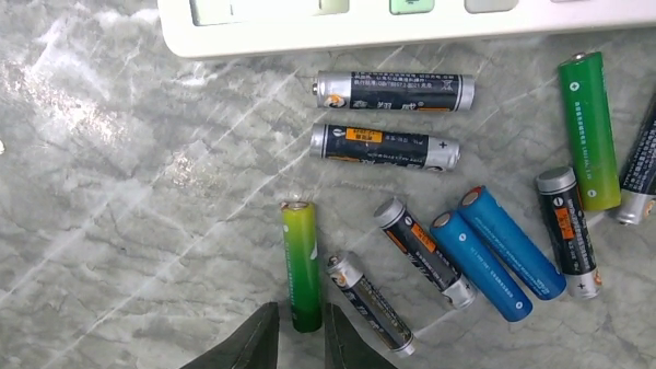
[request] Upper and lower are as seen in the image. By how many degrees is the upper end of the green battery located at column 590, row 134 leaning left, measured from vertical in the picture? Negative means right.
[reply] 9
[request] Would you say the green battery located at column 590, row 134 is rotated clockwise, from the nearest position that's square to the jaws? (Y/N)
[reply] N
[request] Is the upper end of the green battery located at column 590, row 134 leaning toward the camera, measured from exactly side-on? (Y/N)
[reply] Y
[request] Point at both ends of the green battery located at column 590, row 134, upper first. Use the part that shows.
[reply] column 578, row 54 and column 602, row 210
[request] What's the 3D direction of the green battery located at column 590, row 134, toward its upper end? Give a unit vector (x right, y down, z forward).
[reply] x=-0.34, y=-0.93, z=-0.16
